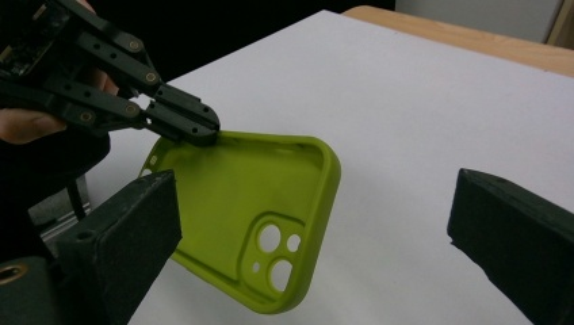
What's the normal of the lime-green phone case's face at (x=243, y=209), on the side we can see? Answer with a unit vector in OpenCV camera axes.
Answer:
(-0.56, -0.35, -0.75)
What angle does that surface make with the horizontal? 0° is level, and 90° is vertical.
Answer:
29°
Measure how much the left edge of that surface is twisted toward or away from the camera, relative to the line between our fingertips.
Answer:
away from the camera by 34°
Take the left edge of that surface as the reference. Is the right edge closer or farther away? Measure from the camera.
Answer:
closer
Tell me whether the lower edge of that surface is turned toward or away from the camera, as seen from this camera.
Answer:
toward the camera
